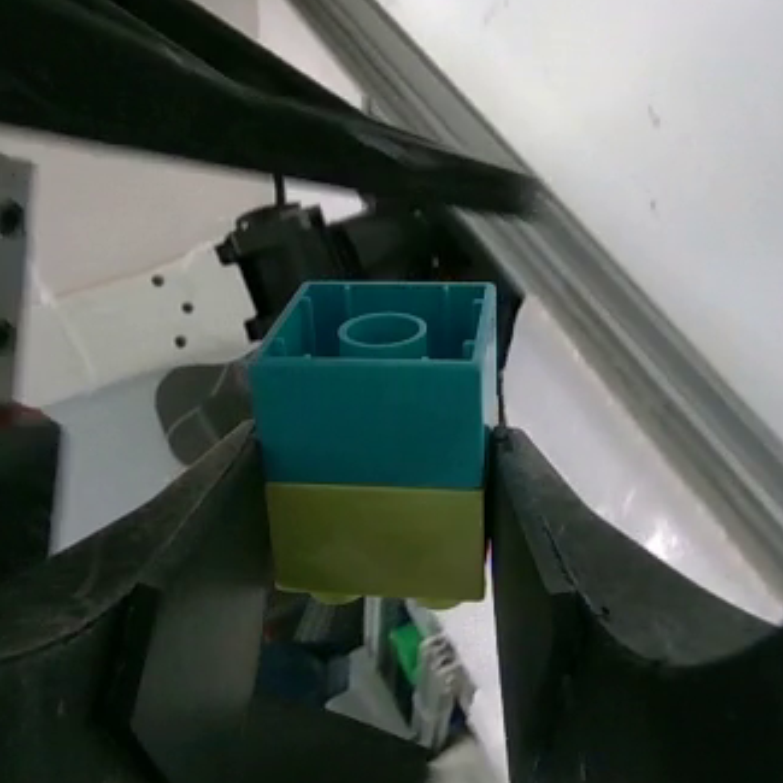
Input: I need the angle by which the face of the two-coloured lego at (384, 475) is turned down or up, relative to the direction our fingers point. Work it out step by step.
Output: Normal (right, down, forward): [-0.16, 0.45, -0.88]
Fingers: [0.02, -0.81, 0.59]
Result: Up by 27 deg
